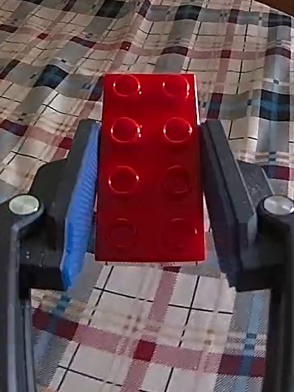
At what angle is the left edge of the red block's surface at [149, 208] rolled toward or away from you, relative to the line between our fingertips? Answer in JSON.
{"direction": "away", "degrees": 4}

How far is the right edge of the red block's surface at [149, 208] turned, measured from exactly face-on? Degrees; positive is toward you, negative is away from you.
4

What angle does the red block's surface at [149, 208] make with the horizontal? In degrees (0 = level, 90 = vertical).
32 degrees.

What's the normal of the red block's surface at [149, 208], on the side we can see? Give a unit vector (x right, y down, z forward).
x=-0.07, y=-0.01, z=-1.00

